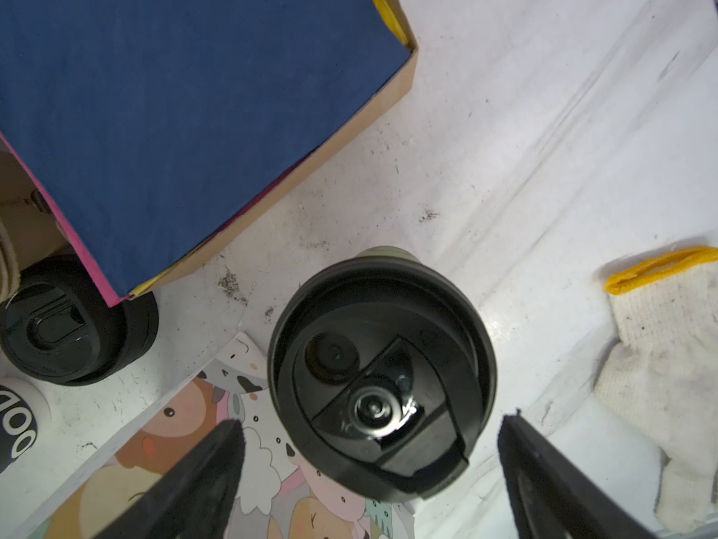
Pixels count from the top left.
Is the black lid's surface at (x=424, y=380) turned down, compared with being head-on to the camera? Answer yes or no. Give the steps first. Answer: Normal (right, down, forward): [-0.18, 0.22, -0.96]
Result: yes
